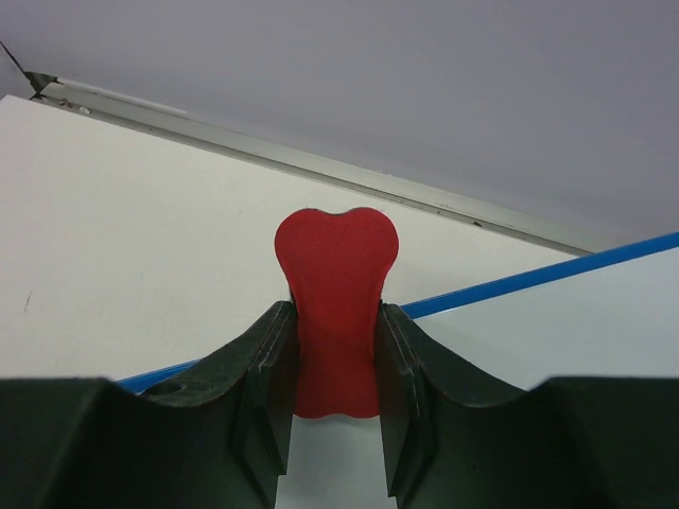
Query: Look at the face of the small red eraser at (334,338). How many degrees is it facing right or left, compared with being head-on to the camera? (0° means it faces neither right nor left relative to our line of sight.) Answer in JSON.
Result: {"direction": "right", "degrees": 1}
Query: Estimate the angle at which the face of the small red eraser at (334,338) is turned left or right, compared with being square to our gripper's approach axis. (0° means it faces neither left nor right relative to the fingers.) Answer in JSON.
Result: {"direction": "right", "degrees": 1}
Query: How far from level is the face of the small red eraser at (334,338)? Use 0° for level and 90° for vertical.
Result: 45 degrees
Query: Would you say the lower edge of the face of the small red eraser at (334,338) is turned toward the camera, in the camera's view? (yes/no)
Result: No
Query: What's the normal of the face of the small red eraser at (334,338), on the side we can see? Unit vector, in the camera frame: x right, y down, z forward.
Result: [0.03, 0.25, -0.97]
